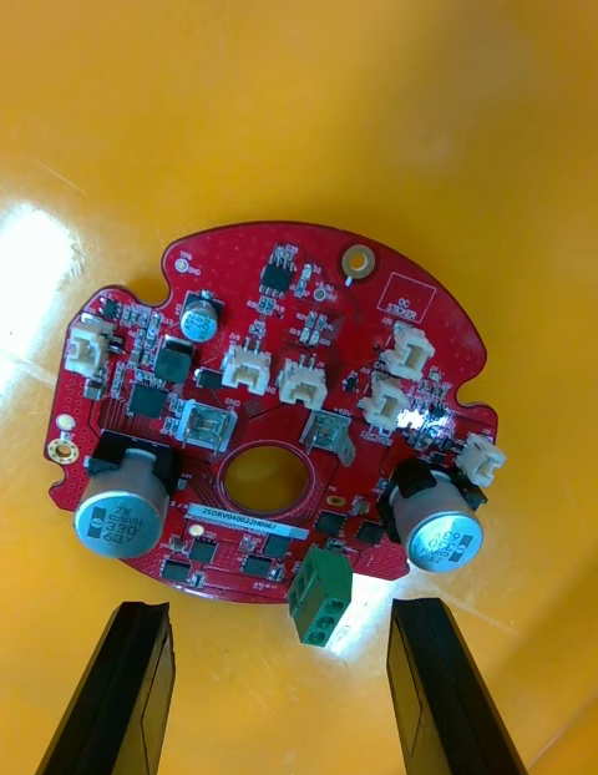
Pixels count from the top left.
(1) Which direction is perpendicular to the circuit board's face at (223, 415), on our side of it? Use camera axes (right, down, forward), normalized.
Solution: x=0.10, y=0.42, z=-0.90
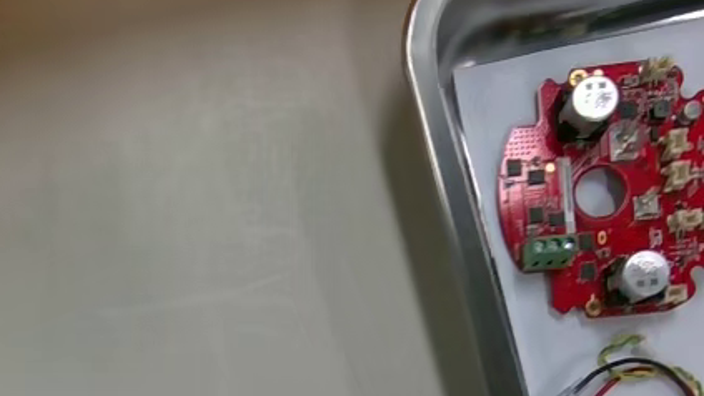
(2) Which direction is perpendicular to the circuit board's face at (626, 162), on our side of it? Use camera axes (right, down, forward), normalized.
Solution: x=0.08, y=-0.31, z=-0.95
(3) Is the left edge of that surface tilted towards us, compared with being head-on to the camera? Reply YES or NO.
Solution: YES
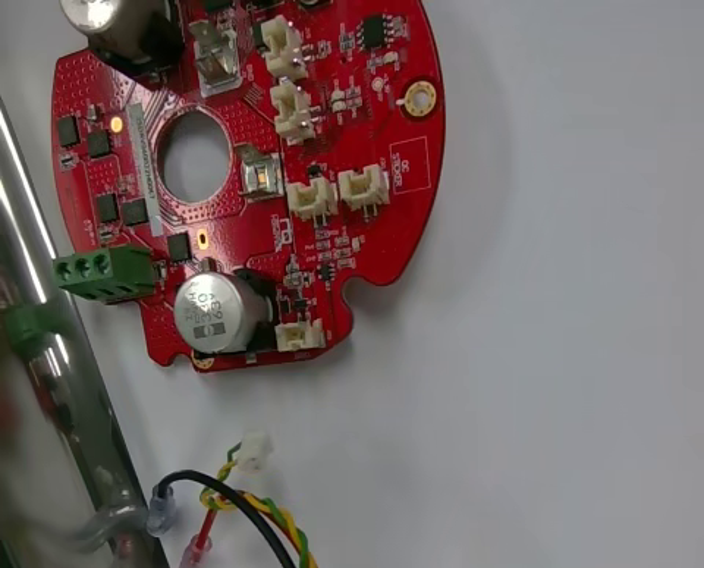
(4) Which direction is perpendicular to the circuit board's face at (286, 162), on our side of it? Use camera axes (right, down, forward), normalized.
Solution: x=-0.28, y=-0.06, z=-0.96
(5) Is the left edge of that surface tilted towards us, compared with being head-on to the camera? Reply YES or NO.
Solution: NO
